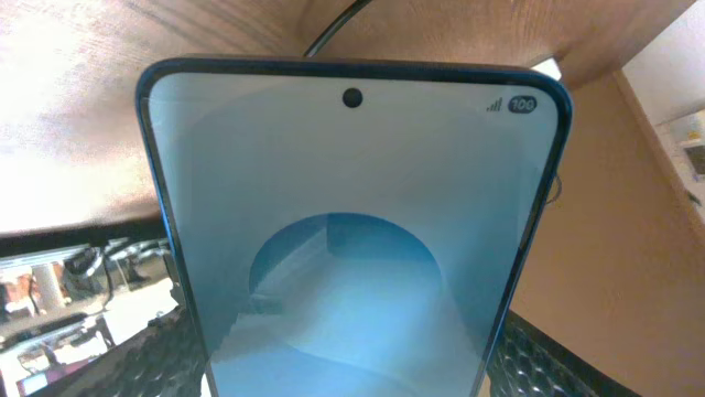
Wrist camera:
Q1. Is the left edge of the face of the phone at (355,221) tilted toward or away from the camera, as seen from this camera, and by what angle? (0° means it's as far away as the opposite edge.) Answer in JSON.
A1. {"direction": "away", "degrees": 1}

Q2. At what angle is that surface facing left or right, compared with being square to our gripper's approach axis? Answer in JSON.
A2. {"direction": "left", "degrees": 1}

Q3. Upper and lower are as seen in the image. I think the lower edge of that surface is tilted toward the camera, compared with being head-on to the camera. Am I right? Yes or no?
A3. no

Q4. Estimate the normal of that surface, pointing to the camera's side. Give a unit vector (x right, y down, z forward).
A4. [-0.03, 0.43, -0.90]

